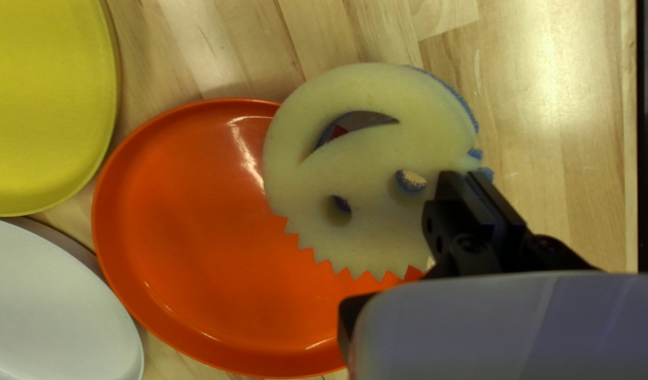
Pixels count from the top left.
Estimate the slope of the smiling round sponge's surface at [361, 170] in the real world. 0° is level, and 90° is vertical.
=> 11 deg
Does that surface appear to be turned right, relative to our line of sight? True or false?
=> false
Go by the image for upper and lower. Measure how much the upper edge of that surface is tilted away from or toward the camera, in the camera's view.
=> 23 deg toward the camera
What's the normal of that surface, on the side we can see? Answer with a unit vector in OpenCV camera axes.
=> [-0.26, 0.43, -0.87]
